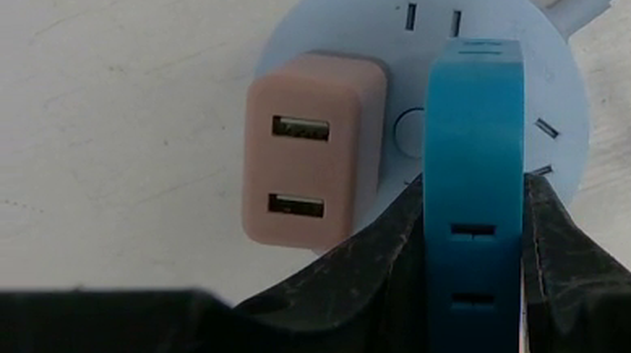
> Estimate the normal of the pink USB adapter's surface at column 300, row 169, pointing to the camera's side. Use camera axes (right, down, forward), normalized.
[-0.24, 0.28, -0.93]
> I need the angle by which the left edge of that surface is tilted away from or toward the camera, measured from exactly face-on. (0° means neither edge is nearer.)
Away by 15°
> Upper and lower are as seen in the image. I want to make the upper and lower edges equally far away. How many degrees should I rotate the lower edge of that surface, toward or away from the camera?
Turn it toward the camera by 16°
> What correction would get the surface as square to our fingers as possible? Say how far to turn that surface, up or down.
Turn it down by 39°
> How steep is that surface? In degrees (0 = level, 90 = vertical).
1°
